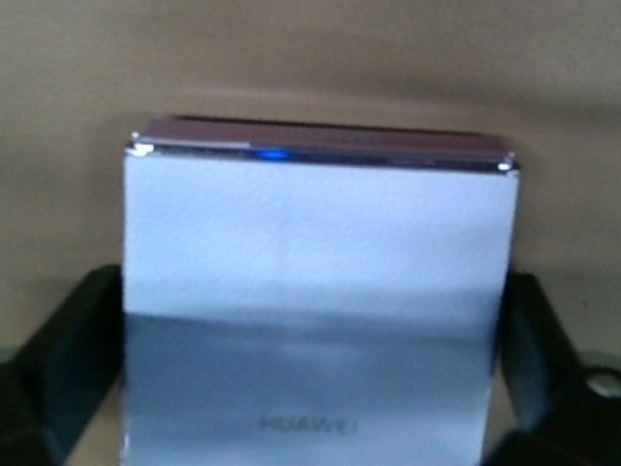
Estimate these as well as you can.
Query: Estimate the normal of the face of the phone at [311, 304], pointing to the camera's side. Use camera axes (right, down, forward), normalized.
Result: x=-0.05, y=0.43, z=-0.90
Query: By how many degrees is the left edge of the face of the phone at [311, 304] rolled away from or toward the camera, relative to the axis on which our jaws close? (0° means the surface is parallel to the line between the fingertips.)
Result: Toward by 1 degree
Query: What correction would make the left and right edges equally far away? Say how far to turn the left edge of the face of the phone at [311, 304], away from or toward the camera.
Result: Turn it toward the camera by 3 degrees
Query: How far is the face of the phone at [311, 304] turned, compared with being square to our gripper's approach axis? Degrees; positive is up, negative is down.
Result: -4
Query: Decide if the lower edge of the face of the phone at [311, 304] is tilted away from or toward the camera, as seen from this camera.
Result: Away
